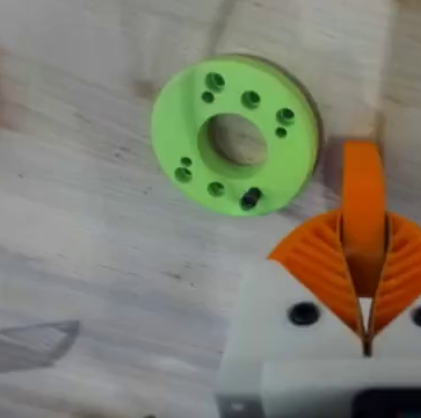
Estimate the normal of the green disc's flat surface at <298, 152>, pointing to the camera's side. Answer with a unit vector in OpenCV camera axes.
x=-0.32, y=0.48, z=-0.82
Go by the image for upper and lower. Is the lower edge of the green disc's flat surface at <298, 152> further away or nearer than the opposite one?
further away
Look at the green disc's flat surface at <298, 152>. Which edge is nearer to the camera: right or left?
right
